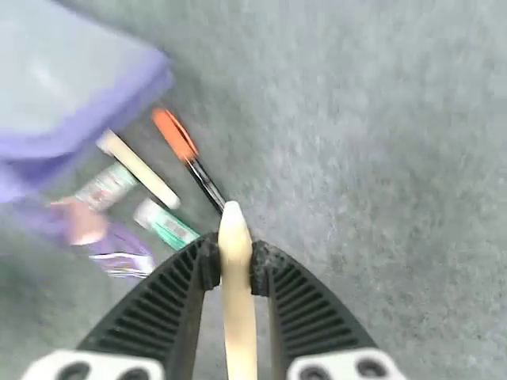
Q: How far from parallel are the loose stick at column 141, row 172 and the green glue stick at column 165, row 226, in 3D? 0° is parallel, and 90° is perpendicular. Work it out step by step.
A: Ends: left column 102, row 134; right column 178, row 206
Axis, right to left (right, down, forward): x=-0.71, y=-0.70, z=-0.09
Other ends: right column 193, row 245; left column 137, row 207
Other axis, left to right: x=0.82, y=0.57, z=0.00
Result: 12°
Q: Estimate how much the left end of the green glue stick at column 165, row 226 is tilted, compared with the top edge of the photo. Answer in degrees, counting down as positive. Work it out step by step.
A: Ends: left column 137, row 207; right column 193, row 245
Result: -34
